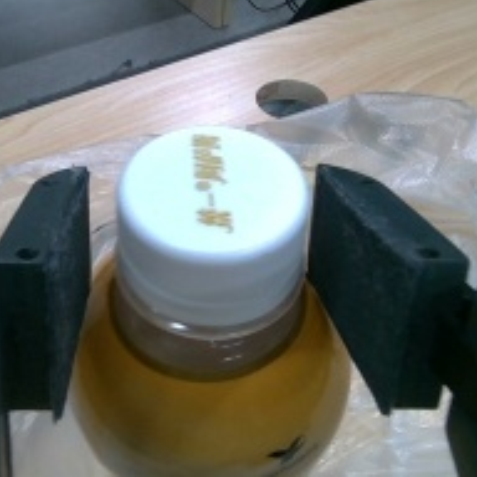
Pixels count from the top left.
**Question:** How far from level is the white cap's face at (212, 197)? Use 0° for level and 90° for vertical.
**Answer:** 7 deg.

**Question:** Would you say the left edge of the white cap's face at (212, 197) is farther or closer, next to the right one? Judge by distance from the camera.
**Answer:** Closer.

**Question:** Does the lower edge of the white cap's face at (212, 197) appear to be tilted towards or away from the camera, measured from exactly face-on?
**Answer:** Towards the camera.

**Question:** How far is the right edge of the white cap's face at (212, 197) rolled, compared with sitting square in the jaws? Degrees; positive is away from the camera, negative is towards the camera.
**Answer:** 1

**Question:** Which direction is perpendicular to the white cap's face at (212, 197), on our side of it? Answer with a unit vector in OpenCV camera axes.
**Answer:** x=0.15, y=-0.57, z=-0.81

